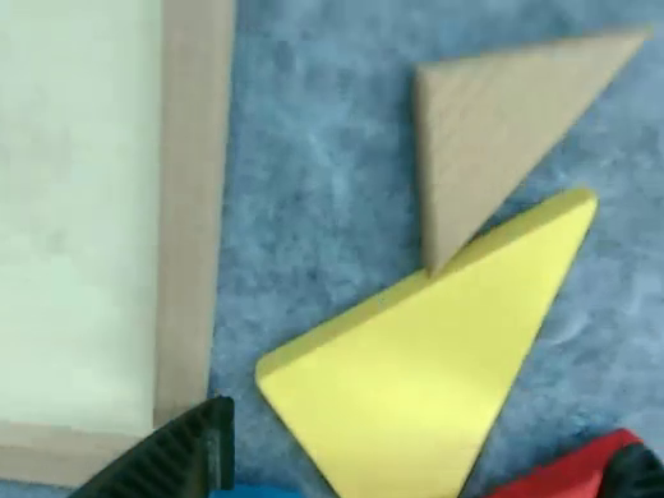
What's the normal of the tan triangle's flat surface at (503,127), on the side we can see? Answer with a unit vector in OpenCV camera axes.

x=0.06, y=0.36, z=-0.93

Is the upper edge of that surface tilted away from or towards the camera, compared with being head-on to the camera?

towards the camera

